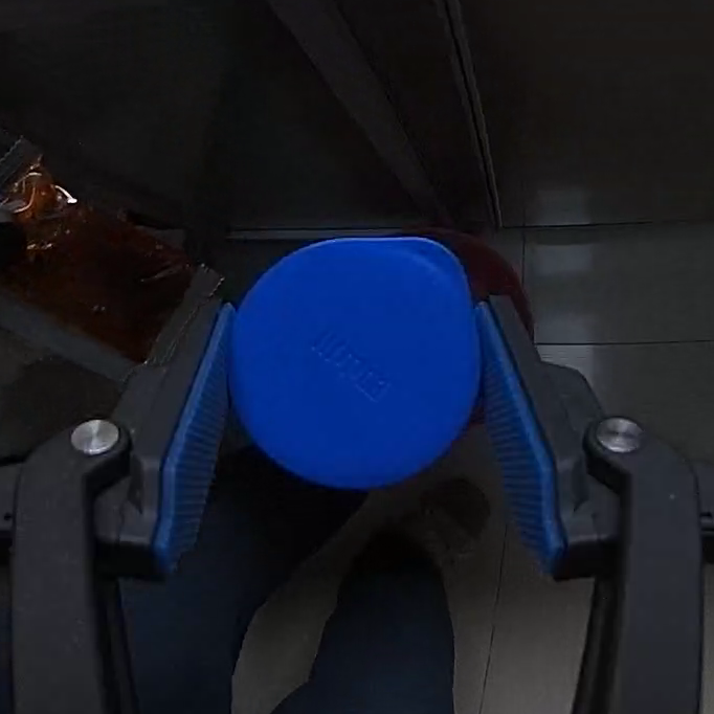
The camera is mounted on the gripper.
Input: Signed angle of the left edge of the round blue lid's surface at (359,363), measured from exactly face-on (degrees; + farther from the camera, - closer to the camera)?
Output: 2
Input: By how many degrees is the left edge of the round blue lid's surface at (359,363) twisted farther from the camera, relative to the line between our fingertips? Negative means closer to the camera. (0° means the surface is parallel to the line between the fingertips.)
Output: 3
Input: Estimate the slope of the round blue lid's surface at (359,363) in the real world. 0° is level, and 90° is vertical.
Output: 14°
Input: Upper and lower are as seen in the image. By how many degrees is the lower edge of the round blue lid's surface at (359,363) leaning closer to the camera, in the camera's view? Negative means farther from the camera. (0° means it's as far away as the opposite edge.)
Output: -6
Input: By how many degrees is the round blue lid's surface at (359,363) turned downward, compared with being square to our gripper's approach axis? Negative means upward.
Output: -28
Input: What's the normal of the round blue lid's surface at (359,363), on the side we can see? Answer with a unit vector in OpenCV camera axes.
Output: (-0.04, 0.10, -0.99)
